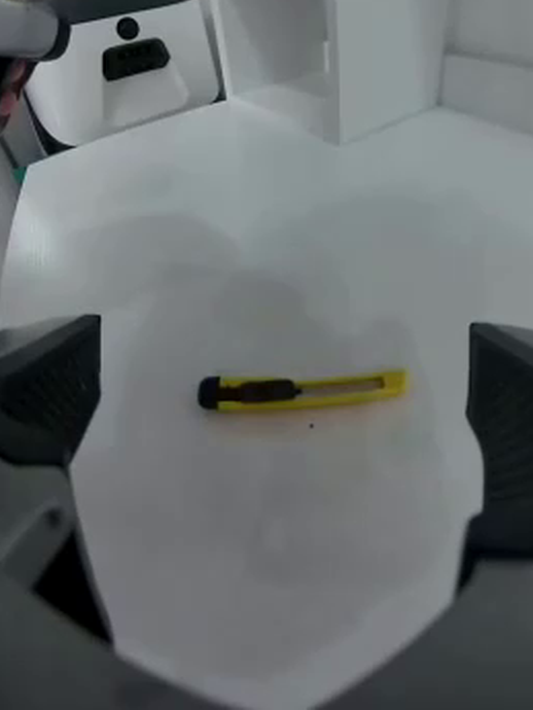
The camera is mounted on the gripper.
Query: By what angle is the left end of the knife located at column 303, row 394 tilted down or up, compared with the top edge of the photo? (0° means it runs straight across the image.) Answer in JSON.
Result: {"direction": "down", "degrees": 3}
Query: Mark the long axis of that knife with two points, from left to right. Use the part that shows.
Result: column 199, row 393 and column 408, row 383
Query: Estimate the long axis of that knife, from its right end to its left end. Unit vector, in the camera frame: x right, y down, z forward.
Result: [-1.00, 0.01, 0.02]
